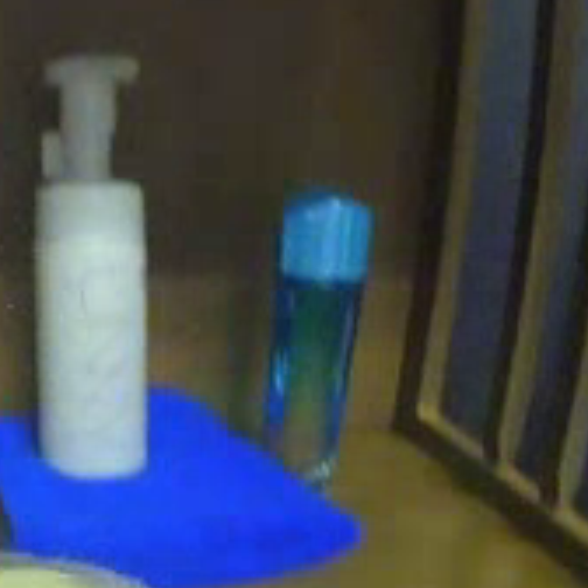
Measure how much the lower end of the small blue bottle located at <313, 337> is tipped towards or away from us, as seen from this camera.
25° away
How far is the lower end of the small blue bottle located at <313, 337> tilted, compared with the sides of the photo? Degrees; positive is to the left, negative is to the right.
6
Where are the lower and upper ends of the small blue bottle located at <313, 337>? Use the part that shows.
<295, 483> and <328, 192>
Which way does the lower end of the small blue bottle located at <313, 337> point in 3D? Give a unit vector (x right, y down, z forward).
x=-0.08, y=0.92, z=0.38
